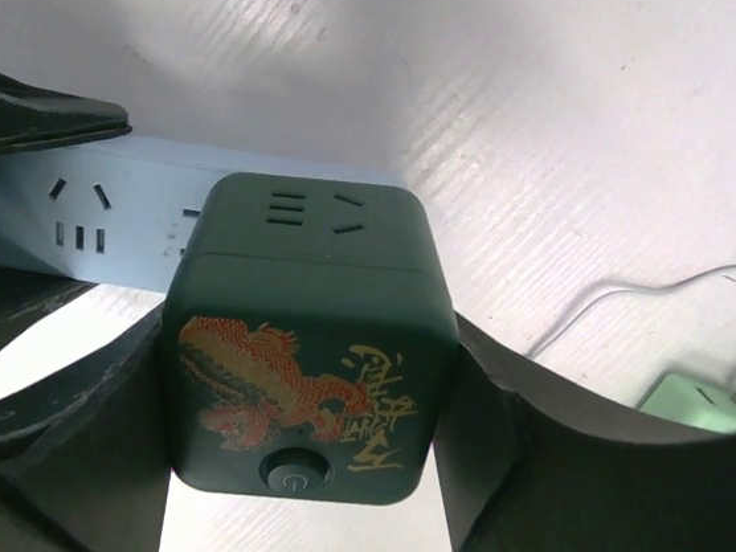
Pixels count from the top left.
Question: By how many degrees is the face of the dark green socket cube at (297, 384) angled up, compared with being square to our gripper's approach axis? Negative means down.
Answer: 25

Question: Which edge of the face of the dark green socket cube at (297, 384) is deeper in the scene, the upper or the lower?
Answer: The lower edge

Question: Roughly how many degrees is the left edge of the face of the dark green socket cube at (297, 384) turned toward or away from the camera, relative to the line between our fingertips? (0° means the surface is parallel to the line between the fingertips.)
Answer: Away from the camera by 2 degrees

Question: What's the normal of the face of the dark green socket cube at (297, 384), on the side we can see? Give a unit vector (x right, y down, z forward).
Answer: [0.05, 0.48, -0.88]

